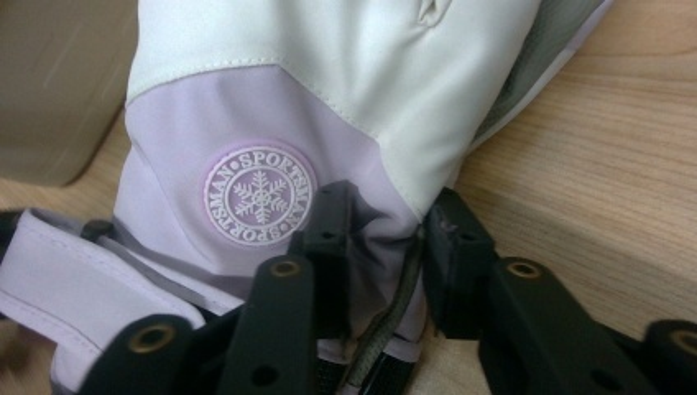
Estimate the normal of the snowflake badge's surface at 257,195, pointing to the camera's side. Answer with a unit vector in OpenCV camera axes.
x=0.08, y=0.24, z=-0.97

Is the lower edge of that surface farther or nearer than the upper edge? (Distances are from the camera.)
farther

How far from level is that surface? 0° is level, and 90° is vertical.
41°

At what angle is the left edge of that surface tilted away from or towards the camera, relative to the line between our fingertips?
towards by 4°

